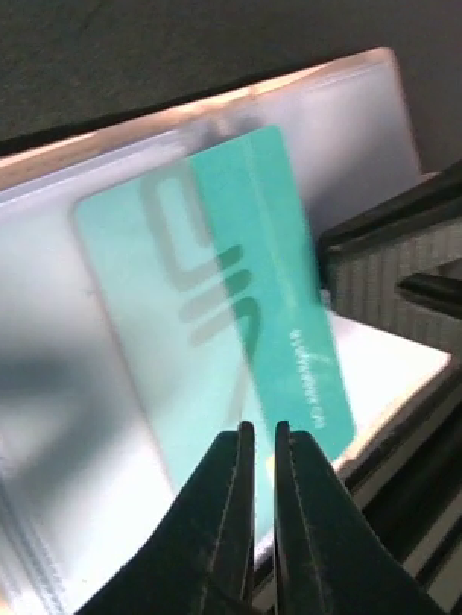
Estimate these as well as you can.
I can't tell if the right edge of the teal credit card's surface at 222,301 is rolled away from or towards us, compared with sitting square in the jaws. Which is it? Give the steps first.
Normal (right, down, forward): [0.63, 0.10, -0.77]
Line between the fingertips: [1.00, 0.01, -0.06]
Result: away from us
